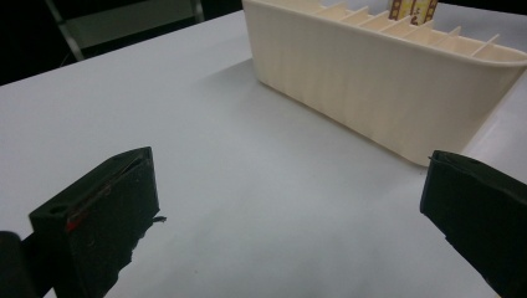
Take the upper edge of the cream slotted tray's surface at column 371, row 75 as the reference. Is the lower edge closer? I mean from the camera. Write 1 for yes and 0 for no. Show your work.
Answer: Normal (right, down, forward): x=-0.73, y=0.57, z=-0.38
Result: 0
